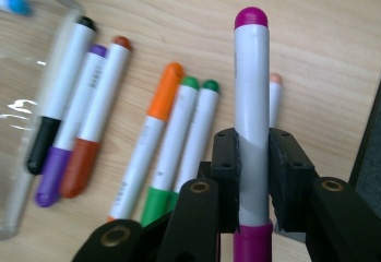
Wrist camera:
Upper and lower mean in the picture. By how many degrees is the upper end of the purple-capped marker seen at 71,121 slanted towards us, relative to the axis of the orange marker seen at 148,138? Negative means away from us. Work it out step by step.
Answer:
Ends: upper 99,44; lower 41,206
Axis, lower to upper (right, down, forward): [0.28, -0.96, 0.07]
Other ends: upper 177,63; lower 117,221
Other axis, lower to upper: [0.34, -0.94, 0.03]
Result: -3
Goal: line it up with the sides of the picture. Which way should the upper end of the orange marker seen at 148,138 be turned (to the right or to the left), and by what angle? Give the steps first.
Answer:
Ends: upper 177,63; lower 117,221
Result: turn it left by 21 degrees
